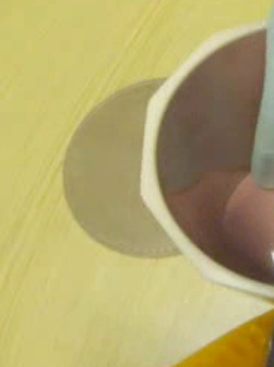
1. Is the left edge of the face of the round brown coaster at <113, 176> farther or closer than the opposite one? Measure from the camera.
Farther
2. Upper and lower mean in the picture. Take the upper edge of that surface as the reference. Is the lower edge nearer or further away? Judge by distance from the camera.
Nearer
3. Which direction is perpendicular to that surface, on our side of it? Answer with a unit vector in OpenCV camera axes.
(-0.36, -0.30, -0.88)
